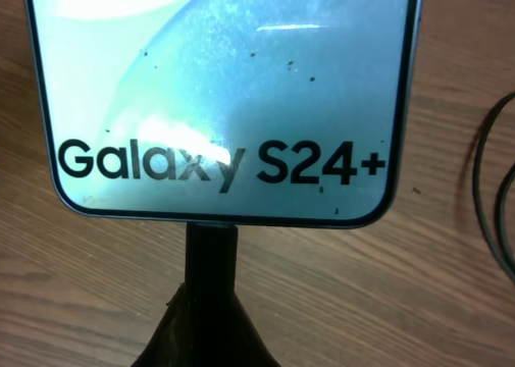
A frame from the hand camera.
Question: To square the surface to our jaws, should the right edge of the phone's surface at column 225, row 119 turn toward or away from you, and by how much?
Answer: Turn it 7 degrees away from me

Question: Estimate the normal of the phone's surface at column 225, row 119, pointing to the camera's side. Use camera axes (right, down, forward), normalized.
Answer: [-0.01, 0.28, -0.96]

